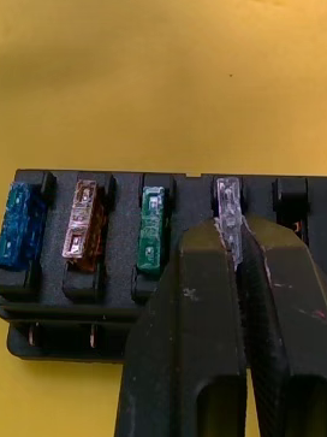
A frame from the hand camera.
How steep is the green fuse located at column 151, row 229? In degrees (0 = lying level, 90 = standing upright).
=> 3 degrees.
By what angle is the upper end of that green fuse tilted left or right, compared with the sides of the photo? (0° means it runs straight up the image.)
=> Right by 4 degrees.
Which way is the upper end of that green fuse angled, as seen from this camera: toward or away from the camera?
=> Away from the camera.
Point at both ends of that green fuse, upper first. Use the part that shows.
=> column 155, row 186 and column 148, row 273
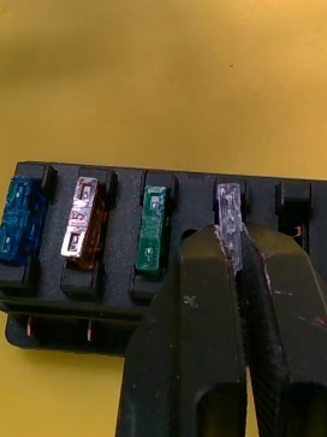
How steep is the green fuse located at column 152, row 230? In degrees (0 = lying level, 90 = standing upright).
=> 0 degrees.
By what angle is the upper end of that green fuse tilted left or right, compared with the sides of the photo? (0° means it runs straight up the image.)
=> Right by 4 degrees.
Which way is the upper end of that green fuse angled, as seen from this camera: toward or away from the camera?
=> Away from the camera.
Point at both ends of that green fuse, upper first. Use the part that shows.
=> column 155, row 186 and column 148, row 274
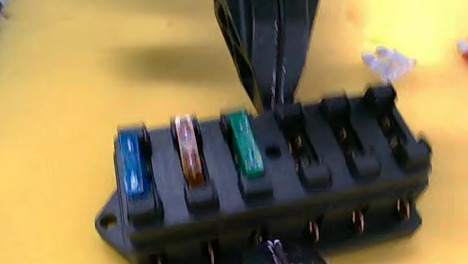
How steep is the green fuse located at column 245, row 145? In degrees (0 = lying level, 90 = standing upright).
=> 3 degrees.
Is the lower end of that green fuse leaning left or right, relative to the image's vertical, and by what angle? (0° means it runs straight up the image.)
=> Right by 15 degrees.
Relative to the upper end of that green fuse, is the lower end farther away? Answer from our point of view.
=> No.
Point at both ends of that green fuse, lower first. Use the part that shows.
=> column 254, row 177 and column 236, row 112
